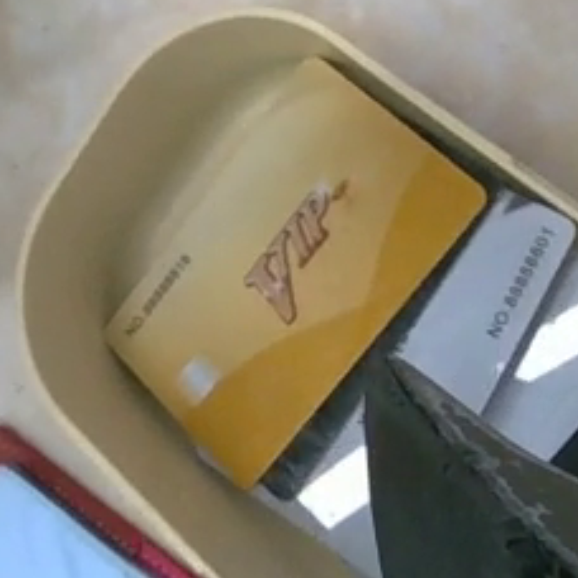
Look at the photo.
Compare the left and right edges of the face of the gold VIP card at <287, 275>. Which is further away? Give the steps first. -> Normal (right, down, forward): (-0.42, -0.06, -0.91)
Result: left
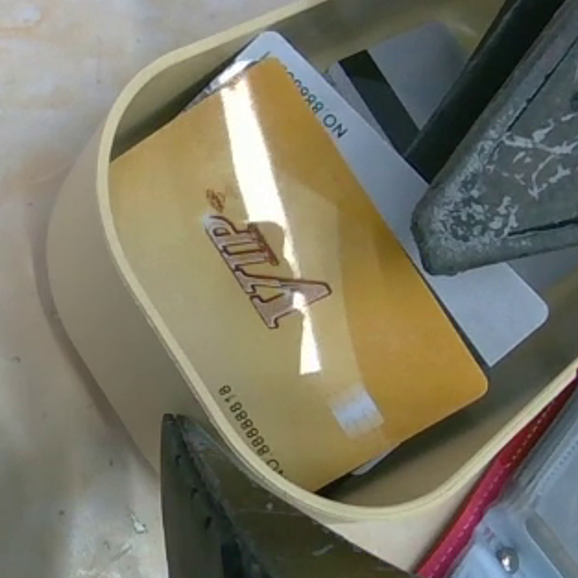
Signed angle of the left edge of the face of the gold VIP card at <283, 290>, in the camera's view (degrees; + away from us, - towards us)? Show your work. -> Normal (right, down, forward): (0.11, -0.05, -0.99)
Result: -6
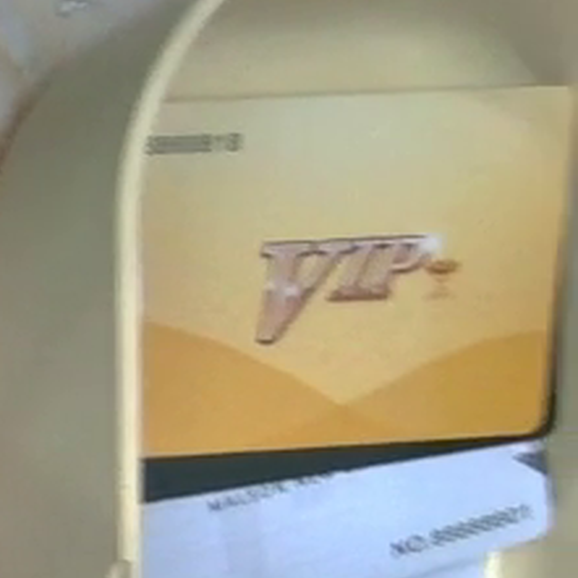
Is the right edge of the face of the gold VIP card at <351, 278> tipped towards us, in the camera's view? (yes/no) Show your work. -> Normal (right, down, forward): (0.64, -0.06, -0.77)
Result: no
